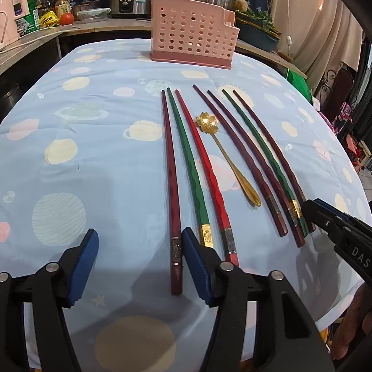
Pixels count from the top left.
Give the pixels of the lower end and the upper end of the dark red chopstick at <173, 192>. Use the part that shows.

<176, 295> and <162, 90>

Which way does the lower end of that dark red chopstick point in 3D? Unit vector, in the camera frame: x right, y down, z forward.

[0.10, 0.85, -0.51]

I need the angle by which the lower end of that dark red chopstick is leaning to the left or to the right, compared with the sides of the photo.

4° to the right

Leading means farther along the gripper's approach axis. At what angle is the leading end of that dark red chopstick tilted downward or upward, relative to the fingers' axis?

43° upward

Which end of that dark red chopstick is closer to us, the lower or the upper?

The lower end

